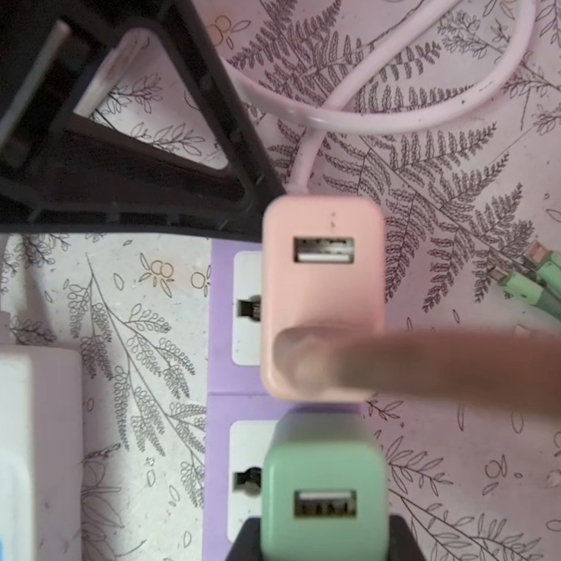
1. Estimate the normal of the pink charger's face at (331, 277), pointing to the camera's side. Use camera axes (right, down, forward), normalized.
[-0.07, -0.18, -0.98]
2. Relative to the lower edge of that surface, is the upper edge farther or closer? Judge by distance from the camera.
Farther
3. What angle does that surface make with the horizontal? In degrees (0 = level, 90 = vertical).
2 deg
